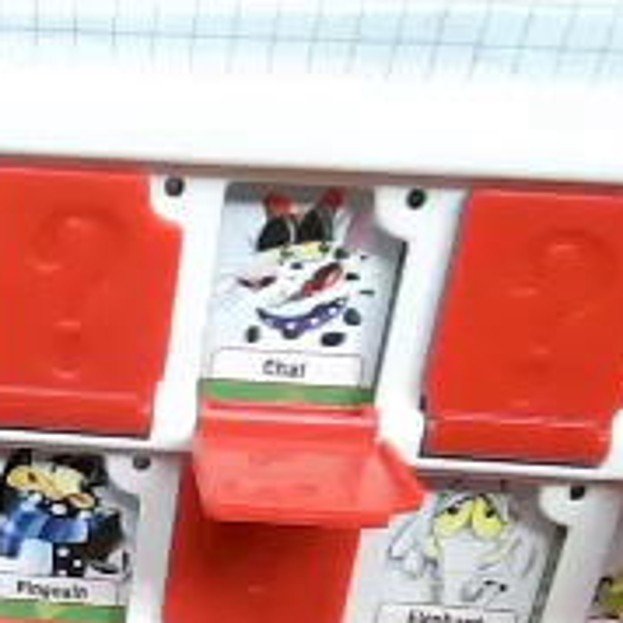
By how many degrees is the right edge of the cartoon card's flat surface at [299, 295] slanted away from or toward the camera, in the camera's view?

8° away from the camera

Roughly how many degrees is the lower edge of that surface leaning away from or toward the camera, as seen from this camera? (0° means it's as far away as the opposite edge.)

14° away from the camera

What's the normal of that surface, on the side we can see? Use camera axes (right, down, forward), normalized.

(0.14, 0.25, -0.96)

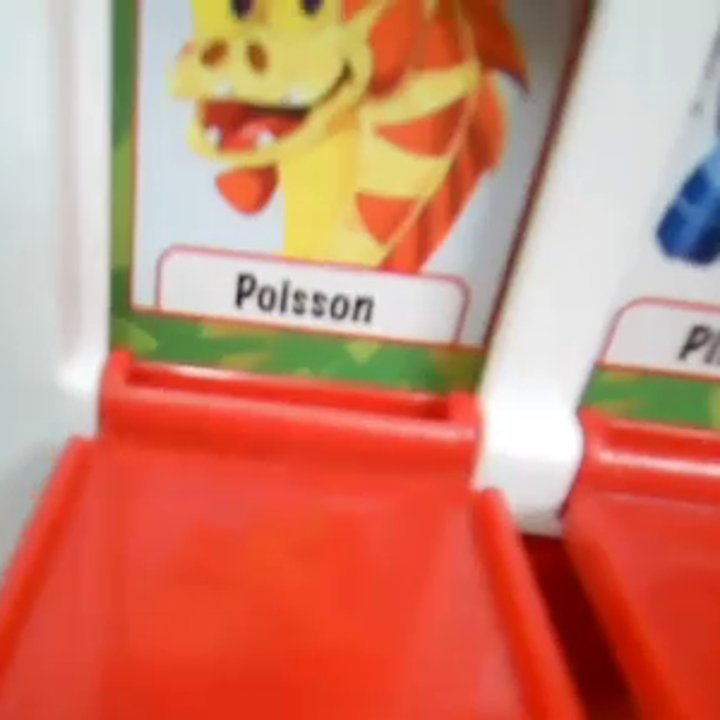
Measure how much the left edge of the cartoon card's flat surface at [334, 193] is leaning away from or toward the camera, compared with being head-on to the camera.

3° toward the camera

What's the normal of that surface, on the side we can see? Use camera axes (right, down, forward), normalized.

(0.08, 0.37, -0.92)

